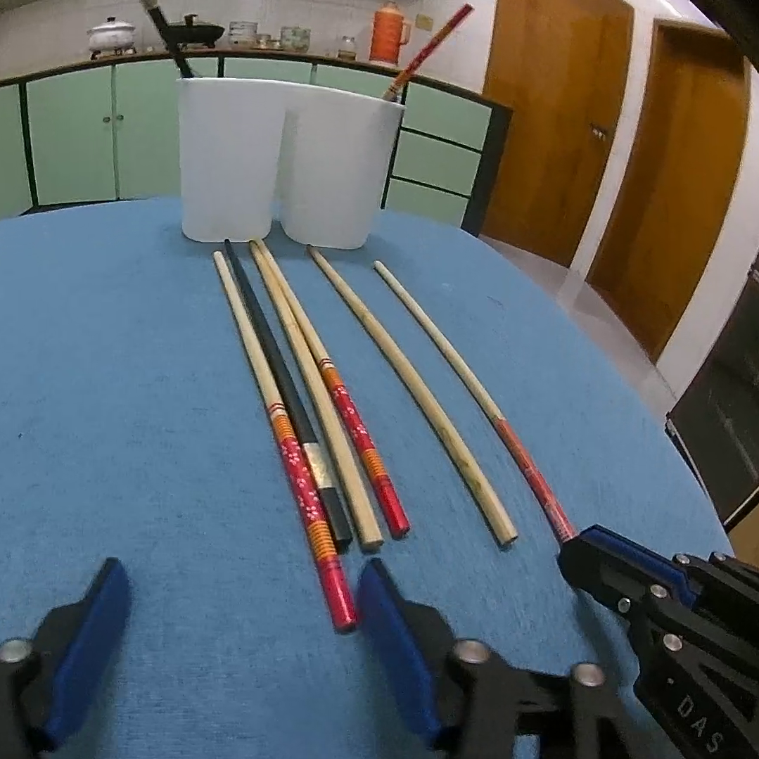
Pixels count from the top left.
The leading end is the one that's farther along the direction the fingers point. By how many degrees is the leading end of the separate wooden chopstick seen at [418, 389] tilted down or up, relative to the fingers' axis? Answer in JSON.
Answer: {"direction": "up", "degrees": 36}
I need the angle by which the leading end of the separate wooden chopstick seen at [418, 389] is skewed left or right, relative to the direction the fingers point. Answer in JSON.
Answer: {"direction": "left", "degrees": 15}
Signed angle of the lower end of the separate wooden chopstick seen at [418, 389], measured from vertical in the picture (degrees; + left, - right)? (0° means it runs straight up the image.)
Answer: -35
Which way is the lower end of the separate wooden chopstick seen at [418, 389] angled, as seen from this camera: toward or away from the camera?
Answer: toward
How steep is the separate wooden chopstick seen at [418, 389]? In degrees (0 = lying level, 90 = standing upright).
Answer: 0 degrees
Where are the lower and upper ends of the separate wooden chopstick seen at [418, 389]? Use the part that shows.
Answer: [510, 542] and [307, 247]
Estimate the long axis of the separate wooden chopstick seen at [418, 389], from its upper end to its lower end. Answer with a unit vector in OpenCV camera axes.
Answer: x=0.41, y=0.64, z=-0.65
